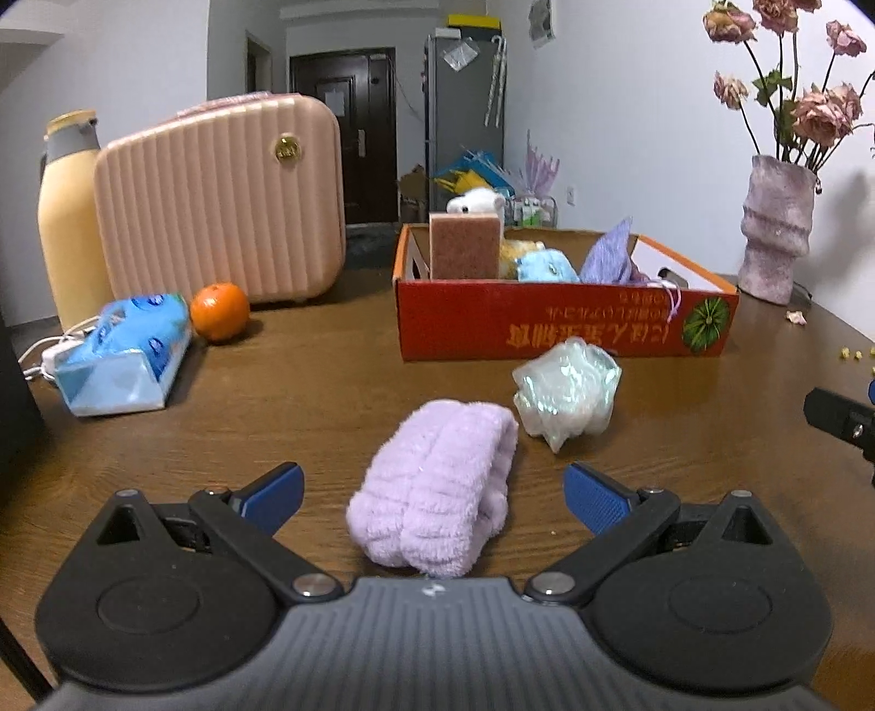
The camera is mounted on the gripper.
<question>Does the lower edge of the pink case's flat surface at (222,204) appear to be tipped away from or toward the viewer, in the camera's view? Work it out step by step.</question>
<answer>Normal (right, down, forward): (0.16, 0.48, -0.86)
Result: away</answer>
